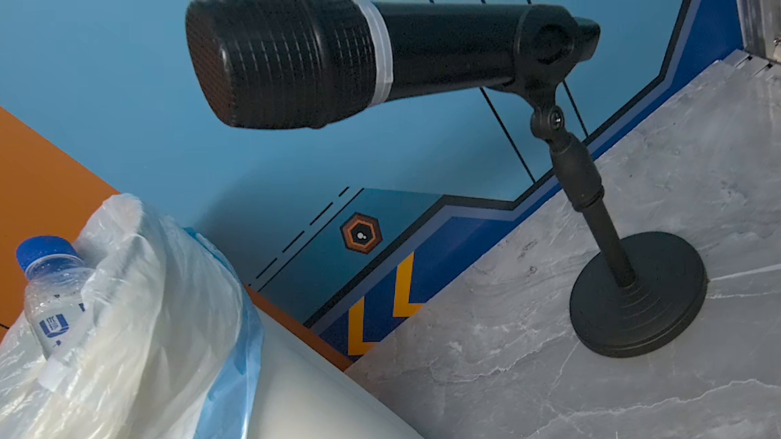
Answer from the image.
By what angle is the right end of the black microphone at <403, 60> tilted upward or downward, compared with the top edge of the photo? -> 8° upward.
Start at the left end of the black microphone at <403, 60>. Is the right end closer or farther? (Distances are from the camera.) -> Farther.
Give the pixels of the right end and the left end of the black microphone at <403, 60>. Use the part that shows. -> <599, 33> and <200, 88>
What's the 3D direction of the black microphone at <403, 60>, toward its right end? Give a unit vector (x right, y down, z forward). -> x=0.81, y=-0.28, z=0.52
